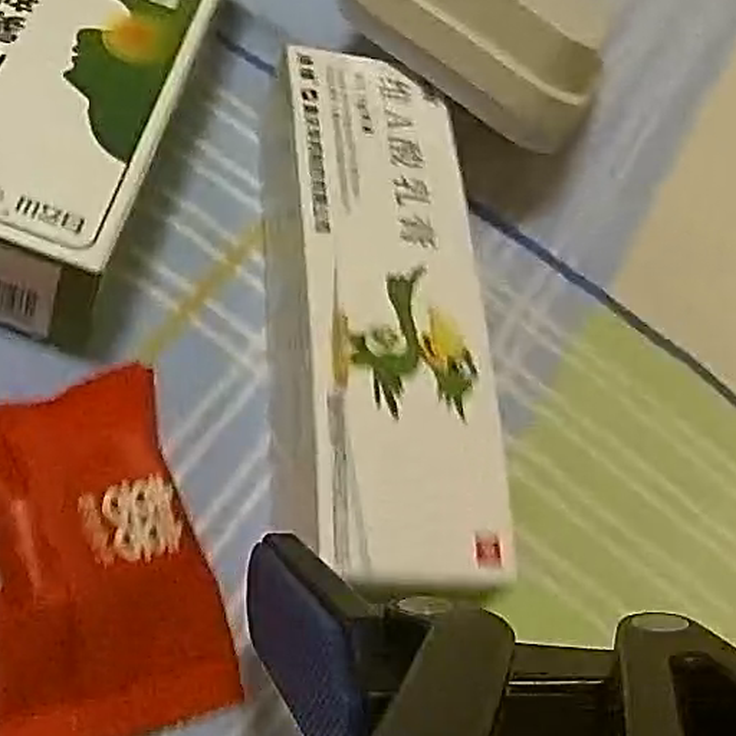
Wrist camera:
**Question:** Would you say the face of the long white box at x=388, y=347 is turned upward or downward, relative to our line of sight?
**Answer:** upward

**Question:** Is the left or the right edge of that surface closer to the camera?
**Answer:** the left edge

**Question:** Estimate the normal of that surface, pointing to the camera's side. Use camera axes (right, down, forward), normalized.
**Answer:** [0.34, -0.48, -0.81]

